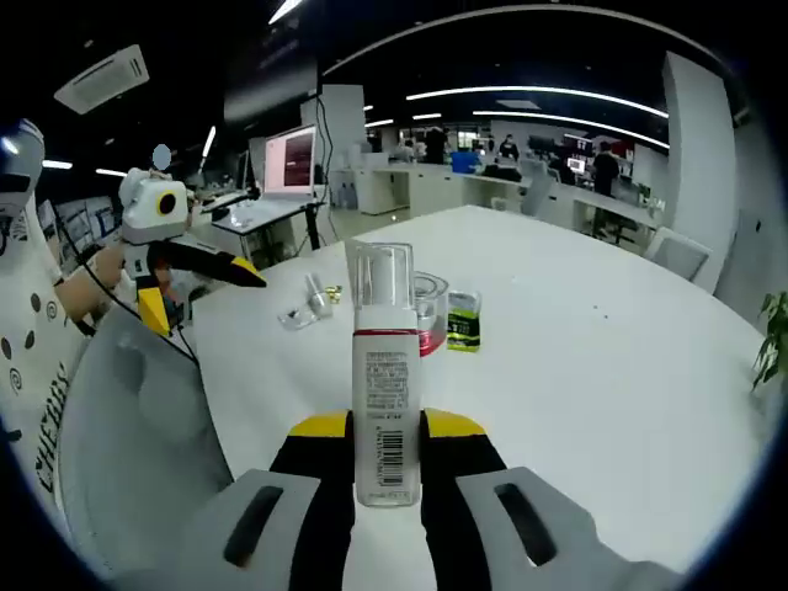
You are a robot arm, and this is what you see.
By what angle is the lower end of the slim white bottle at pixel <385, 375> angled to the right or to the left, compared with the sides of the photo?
1° to the right
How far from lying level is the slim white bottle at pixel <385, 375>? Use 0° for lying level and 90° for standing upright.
41°
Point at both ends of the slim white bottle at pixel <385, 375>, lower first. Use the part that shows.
<389, 506> and <383, 242>
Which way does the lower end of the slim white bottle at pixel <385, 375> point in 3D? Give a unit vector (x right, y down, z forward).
(0.03, 0.95, -0.30)
